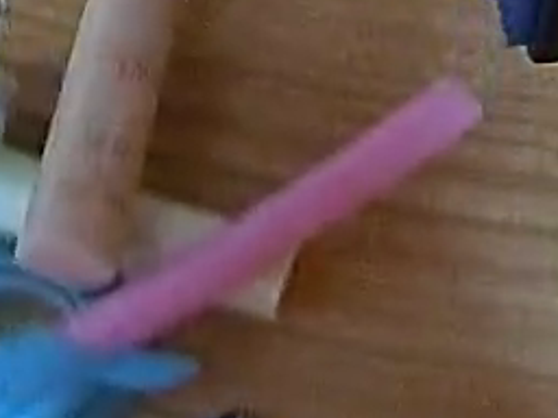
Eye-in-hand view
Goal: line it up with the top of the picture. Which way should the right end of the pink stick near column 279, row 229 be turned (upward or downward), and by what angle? turn it 33° down
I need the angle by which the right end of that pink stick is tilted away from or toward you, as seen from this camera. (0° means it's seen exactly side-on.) 3° away
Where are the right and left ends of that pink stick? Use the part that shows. column 474, row 91 and column 74, row 349
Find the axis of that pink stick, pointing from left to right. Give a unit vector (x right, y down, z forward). (0.81, -0.59, 0.05)
